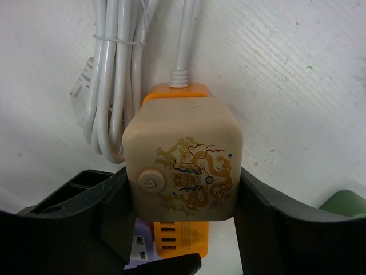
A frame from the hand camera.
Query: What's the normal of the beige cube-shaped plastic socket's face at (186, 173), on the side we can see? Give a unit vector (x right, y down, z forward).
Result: x=0.00, y=0.32, z=-0.95
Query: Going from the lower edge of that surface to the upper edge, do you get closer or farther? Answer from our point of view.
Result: Closer.
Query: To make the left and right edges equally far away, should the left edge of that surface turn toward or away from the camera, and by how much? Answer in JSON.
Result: {"turn": "away", "degrees": 1}
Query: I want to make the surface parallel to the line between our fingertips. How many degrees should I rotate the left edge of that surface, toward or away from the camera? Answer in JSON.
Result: {"turn": "away", "degrees": 1}
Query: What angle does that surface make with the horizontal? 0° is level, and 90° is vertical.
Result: 9°.
